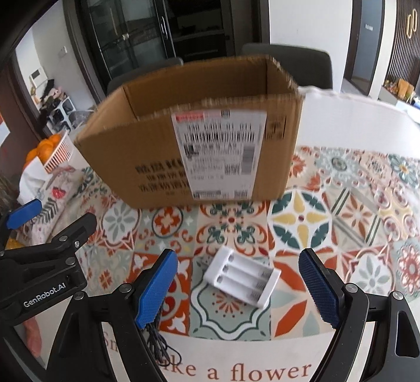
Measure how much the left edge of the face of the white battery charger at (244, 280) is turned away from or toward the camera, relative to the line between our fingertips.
8 degrees away
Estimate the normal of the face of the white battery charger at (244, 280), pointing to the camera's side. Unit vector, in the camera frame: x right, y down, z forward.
x=-0.26, y=-0.57, z=-0.78
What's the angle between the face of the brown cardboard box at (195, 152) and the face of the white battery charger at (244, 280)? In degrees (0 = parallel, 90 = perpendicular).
88 degrees
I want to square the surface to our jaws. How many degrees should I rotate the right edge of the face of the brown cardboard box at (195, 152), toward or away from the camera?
turn it 2 degrees toward the camera
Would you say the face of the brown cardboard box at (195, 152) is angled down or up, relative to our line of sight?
down
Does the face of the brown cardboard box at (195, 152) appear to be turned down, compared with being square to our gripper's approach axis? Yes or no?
yes
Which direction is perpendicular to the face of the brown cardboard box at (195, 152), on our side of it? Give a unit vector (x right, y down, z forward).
x=-0.04, y=0.83, z=-0.55
